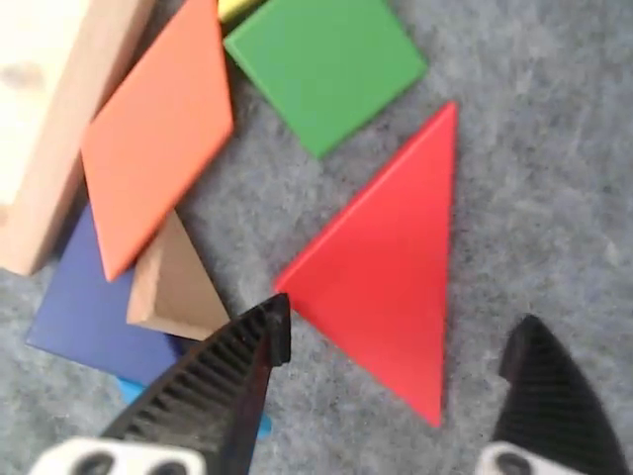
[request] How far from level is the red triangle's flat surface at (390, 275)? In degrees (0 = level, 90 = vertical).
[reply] 2 degrees
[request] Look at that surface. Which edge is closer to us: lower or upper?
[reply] Upper
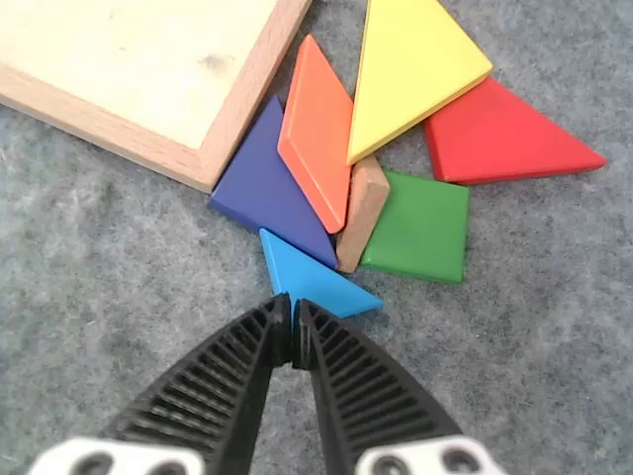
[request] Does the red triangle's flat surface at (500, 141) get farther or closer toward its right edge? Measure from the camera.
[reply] Farther
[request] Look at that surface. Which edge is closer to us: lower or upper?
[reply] Lower
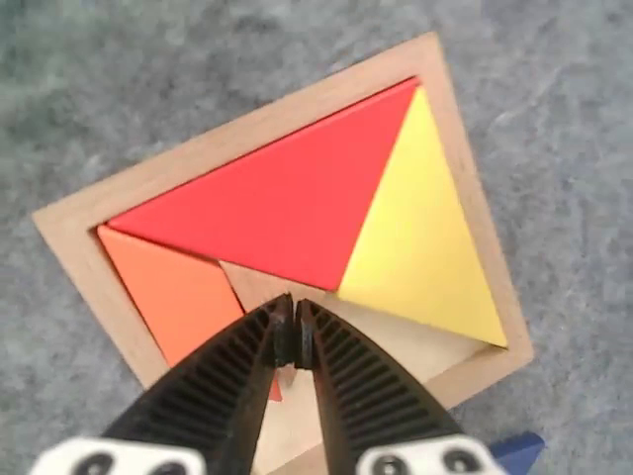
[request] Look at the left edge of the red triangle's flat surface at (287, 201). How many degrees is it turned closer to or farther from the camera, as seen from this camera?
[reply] Closer by 10 degrees
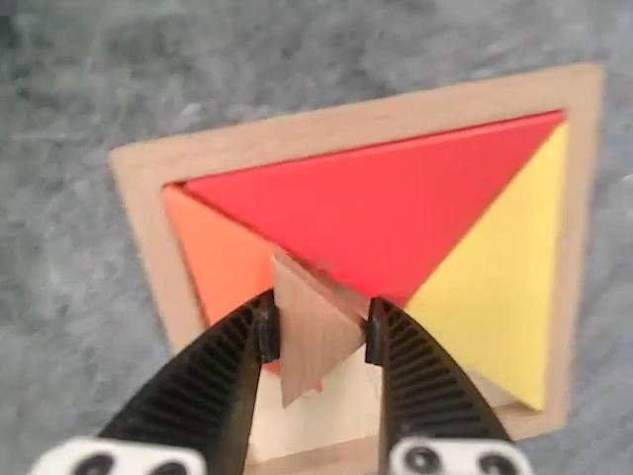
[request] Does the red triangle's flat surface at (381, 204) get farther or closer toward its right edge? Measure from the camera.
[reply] Farther
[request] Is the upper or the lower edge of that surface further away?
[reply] Lower
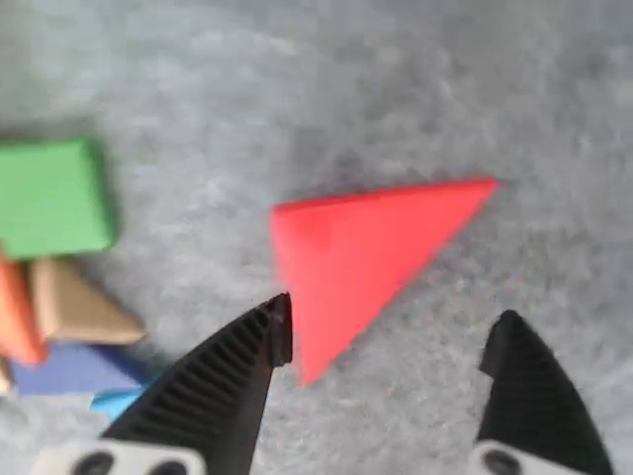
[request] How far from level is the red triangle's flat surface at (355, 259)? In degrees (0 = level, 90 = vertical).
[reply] 1 degree
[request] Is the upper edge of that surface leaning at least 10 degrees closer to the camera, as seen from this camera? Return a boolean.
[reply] True
